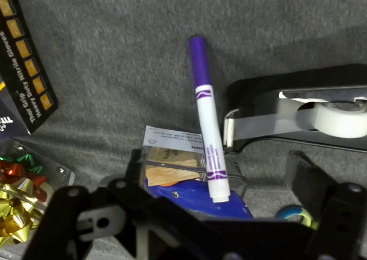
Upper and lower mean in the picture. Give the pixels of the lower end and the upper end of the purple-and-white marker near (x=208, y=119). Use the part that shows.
(x=221, y=202) and (x=195, y=35)
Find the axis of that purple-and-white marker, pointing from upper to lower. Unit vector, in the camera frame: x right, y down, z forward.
(0.14, 0.98, -0.16)
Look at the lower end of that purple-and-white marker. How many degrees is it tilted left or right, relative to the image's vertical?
right by 9 degrees
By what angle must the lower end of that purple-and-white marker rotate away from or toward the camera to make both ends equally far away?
turn it away from the camera by 12 degrees
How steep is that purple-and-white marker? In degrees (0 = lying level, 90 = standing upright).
38 degrees
